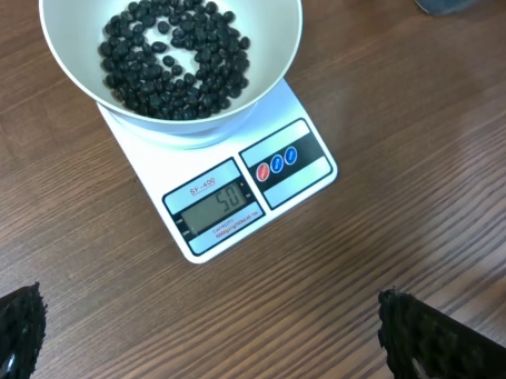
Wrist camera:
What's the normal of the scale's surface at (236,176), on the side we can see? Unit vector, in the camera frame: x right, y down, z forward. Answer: [0.27, -0.09, -0.96]
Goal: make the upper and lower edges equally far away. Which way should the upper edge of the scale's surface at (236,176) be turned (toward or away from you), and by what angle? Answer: turn it toward me by 8°
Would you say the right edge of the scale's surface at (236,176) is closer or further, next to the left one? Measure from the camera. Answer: further
